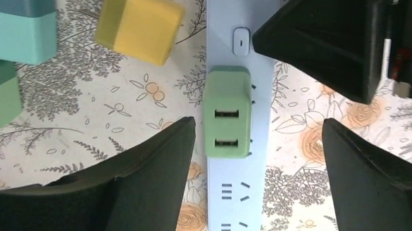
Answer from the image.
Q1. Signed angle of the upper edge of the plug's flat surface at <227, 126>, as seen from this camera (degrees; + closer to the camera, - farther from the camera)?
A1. 30

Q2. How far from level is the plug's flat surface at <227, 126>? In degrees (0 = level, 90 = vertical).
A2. 1 deg

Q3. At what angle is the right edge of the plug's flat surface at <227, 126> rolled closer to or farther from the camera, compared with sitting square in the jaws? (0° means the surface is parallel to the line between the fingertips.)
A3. Farther by 4 deg

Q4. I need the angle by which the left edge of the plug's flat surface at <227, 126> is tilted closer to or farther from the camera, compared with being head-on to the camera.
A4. Farther by 2 deg

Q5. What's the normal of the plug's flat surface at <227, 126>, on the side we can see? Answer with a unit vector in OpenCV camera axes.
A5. (-0.09, 0.46, -0.88)

